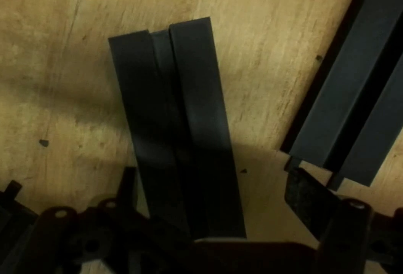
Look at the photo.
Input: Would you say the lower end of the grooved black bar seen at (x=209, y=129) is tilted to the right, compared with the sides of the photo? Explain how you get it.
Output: Ends: lower (x=229, y=238); upper (x=188, y=20)
Result: Yes
